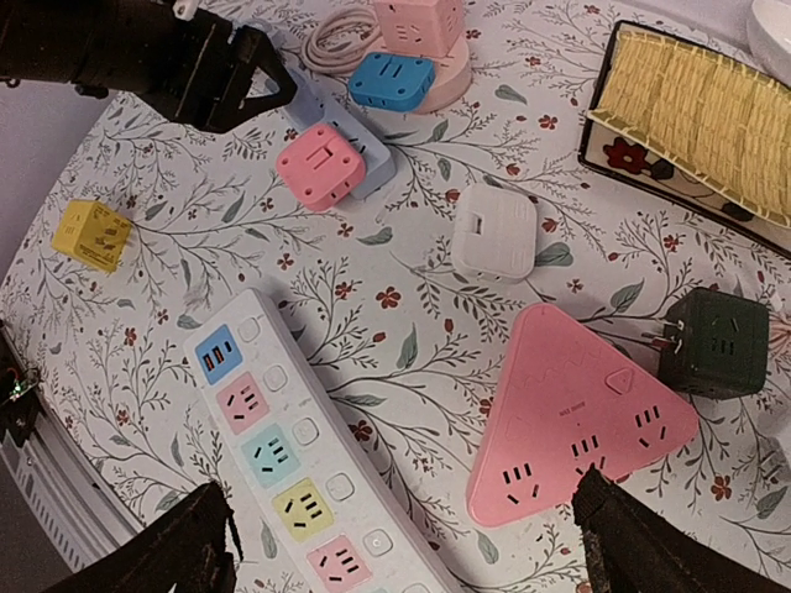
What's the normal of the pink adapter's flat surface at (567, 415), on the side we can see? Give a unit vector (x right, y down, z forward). [-0.16, -0.13, -0.98]
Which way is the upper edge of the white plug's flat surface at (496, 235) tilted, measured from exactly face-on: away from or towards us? Away from us
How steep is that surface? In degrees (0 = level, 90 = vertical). 19 degrees
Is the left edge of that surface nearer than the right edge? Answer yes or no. Yes
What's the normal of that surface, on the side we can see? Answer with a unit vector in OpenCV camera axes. [0.10, -0.25, -0.96]
